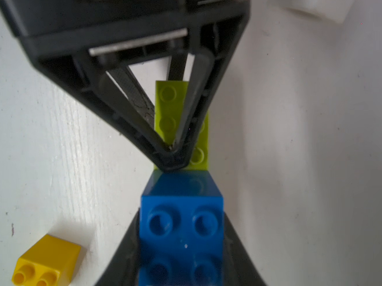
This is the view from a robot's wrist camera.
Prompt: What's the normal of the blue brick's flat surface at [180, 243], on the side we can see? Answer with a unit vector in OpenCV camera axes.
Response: [0.06, -0.01, -1.00]

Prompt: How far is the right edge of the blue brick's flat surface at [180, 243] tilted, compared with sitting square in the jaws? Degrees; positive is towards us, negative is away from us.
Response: 0

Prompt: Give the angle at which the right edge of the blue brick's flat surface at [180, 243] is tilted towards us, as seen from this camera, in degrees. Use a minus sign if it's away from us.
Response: 0

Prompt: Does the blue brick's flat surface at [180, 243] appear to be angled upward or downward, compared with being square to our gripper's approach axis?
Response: Up.

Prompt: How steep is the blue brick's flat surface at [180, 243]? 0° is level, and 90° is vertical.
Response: 9 deg.

